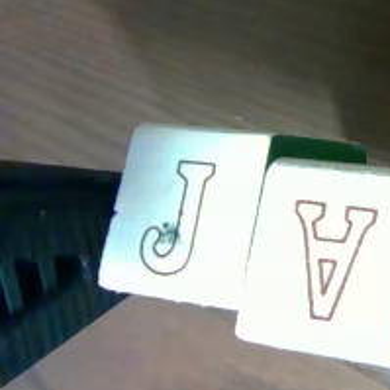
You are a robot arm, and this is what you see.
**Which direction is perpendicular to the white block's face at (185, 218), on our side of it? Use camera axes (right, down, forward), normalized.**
x=-0.72, y=-0.03, z=-0.69

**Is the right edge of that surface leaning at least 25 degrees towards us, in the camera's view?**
Yes.

